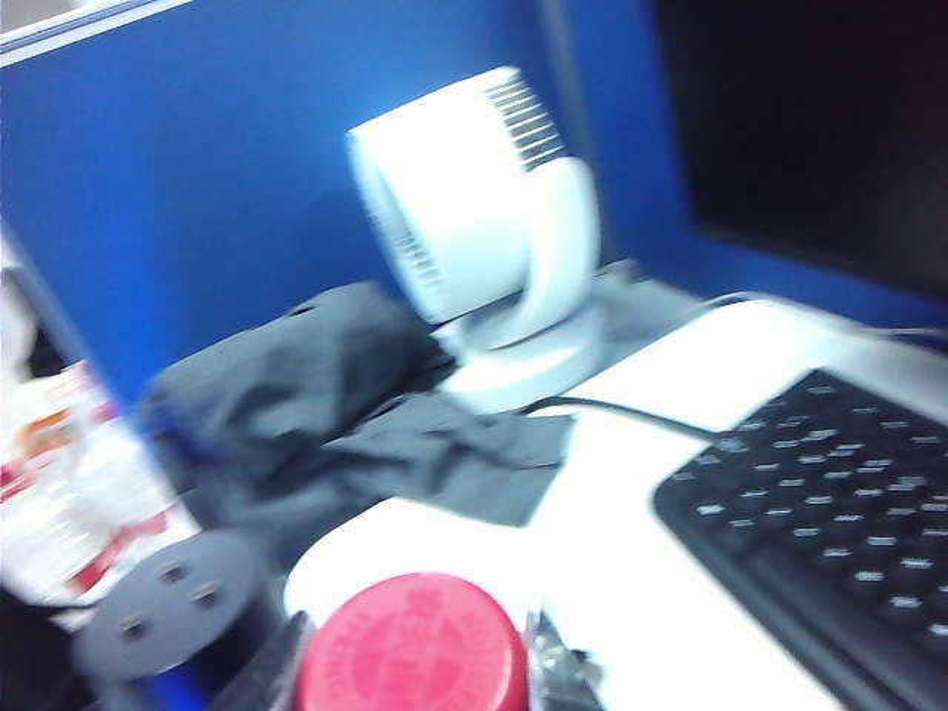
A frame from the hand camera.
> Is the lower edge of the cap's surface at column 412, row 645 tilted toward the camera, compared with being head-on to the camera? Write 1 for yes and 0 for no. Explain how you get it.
Normal (right, down, forward): [0.02, -0.75, -0.66]
Result: 1
